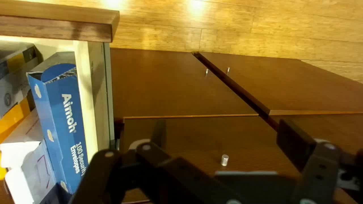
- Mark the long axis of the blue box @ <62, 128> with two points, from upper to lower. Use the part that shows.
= <51, 64> and <73, 193>
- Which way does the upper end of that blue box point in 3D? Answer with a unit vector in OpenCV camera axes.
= x=0.08, y=-0.91, z=-0.40
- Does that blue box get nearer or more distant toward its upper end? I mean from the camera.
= Nearer.
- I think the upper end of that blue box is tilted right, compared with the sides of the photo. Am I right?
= No.
